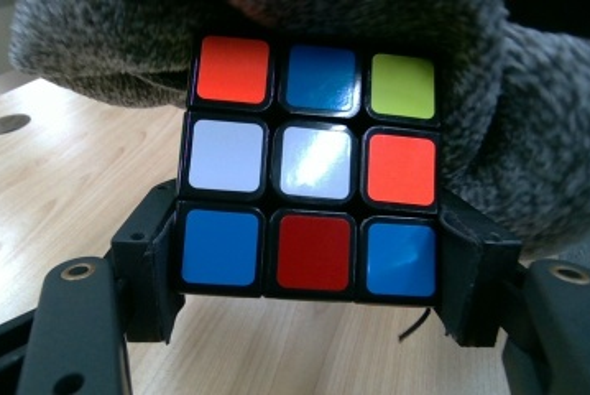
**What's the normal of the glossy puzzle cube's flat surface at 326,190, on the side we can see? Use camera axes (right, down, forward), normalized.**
(0.13, -0.08, -0.99)

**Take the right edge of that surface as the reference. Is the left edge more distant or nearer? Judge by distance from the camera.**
nearer

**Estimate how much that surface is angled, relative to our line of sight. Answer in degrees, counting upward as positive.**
6

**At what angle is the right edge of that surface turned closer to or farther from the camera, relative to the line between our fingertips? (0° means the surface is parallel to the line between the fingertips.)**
2 degrees farther

